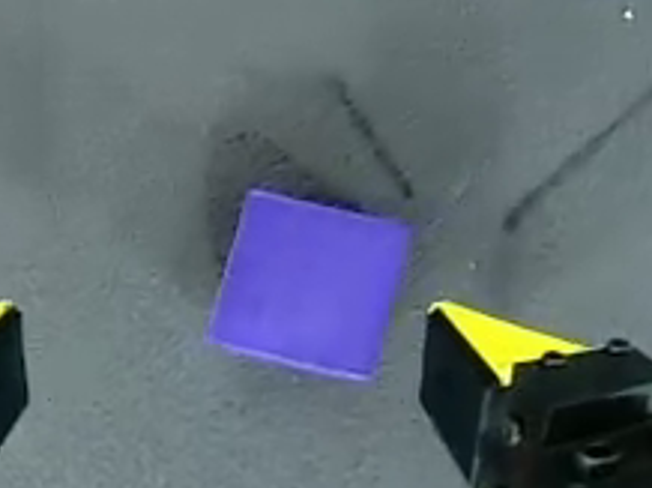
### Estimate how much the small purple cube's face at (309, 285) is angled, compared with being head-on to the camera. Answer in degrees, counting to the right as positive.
2

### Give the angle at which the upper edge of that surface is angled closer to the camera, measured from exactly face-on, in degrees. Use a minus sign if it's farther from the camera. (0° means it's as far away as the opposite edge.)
5

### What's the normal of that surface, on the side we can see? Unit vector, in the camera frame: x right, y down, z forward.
[0.06, 0.01, -1.00]

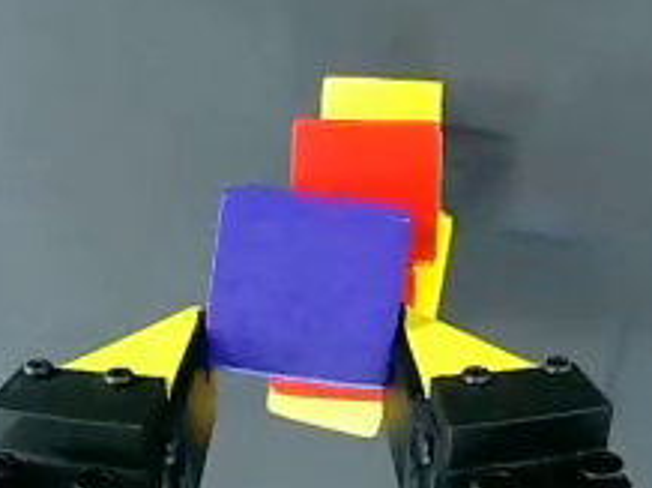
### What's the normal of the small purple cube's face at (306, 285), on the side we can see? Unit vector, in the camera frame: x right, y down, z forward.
[-0.03, 0.13, -0.99]

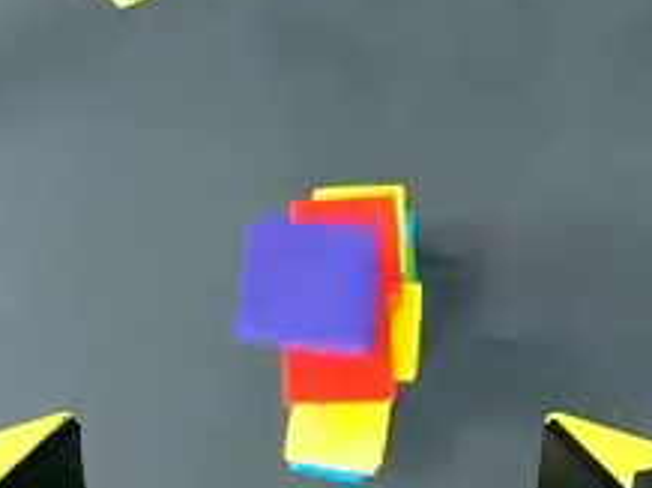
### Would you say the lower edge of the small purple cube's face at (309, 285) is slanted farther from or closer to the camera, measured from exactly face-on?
closer

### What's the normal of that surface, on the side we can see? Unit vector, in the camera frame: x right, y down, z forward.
[0.08, -0.22, -0.97]

